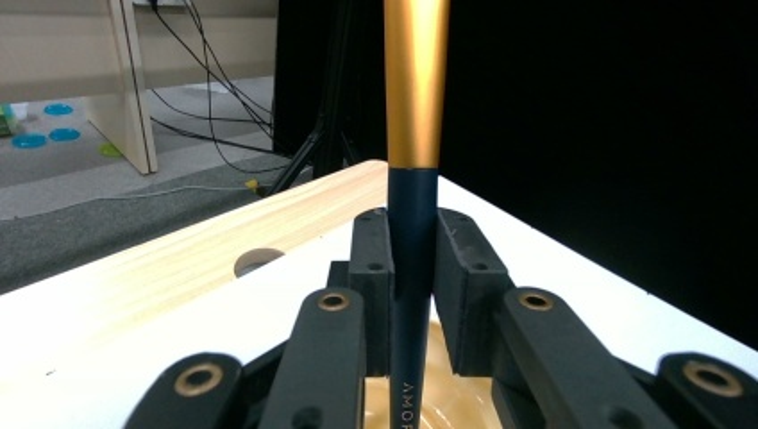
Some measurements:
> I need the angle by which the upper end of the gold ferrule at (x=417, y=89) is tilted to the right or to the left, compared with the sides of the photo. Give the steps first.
Ends: upper (x=421, y=0); lower (x=413, y=167)
Result: 3° to the right
